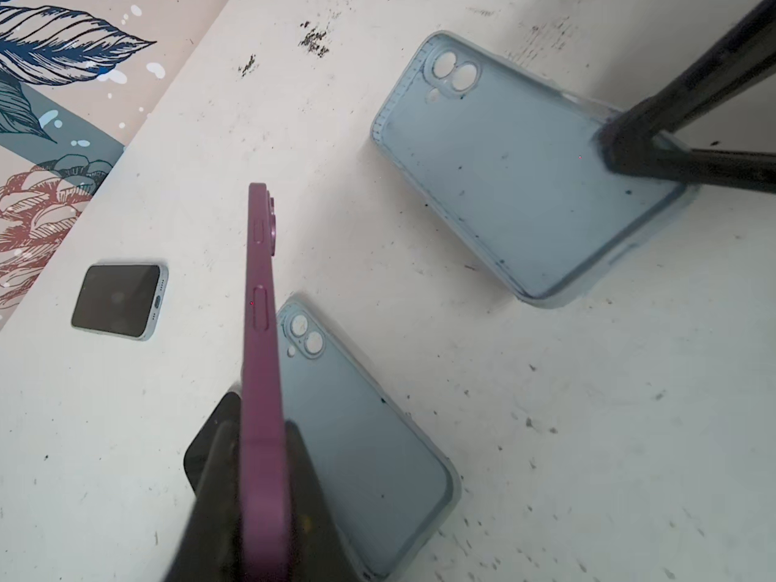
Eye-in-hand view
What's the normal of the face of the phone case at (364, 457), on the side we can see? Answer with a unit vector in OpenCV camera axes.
x=-0.37, y=-0.26, z=-0.89
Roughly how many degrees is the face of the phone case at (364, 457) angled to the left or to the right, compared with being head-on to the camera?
25 degrees to the left
